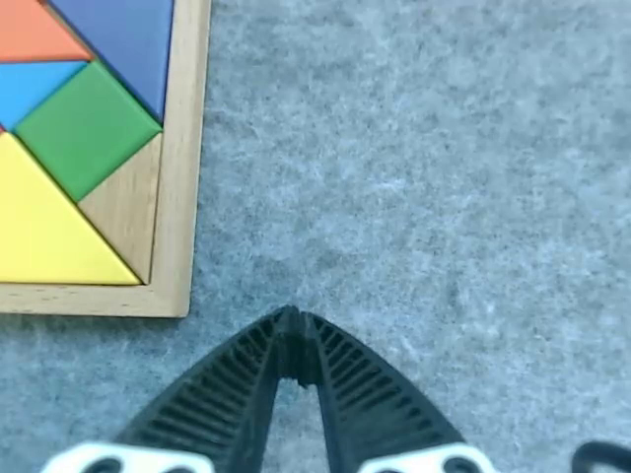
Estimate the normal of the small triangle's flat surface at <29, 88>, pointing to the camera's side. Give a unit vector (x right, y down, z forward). x=-0.08, y=-0.18, z=-0.98
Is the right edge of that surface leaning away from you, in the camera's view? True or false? false
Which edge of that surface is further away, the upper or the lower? upper
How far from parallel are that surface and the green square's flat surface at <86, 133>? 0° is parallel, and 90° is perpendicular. 2°
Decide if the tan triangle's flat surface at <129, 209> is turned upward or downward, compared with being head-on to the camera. up
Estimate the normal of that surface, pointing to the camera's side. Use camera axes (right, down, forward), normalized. x=-0.04, y=-0.14, z=-0.99
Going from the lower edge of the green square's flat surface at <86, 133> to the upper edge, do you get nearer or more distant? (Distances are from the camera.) more distant
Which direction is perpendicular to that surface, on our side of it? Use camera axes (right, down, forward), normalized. x=-0.05, y=-0.15, z=-0.99
